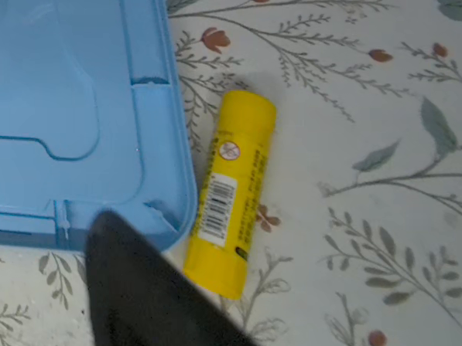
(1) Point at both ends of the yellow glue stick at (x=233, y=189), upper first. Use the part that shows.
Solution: (x=254, y=93) and (x=210, y=291)
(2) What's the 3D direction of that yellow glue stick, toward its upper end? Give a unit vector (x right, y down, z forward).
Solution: x=0.28, y=-0.91, z=0.30
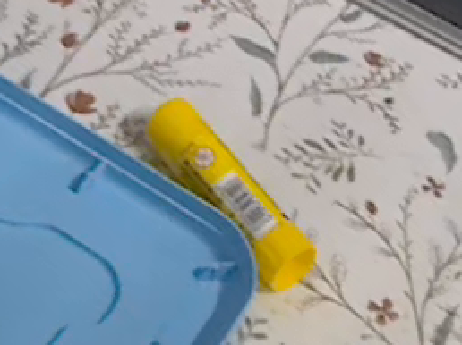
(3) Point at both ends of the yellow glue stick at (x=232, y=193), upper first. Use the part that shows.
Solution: (x=157, y=110) and (x=307, y=275)
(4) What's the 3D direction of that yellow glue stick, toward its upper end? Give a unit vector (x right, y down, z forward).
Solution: x=-0.63, y=-0.64, z=0.45
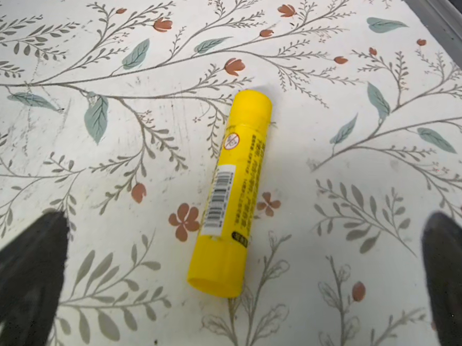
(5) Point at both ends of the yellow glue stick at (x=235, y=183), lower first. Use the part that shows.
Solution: (x=211, y=295) and (x=255, y=90)
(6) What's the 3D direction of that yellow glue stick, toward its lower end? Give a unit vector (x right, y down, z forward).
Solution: x=-0.22, y=0.89, z=-0.40
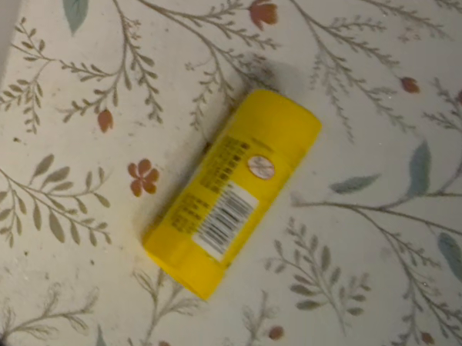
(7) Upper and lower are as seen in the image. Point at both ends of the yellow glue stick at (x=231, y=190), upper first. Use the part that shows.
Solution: (x=287, y=99) and (x=175, y=280)
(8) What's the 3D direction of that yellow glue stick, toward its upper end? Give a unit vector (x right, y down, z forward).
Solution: x=0.51, y=-0.83, z=0.24
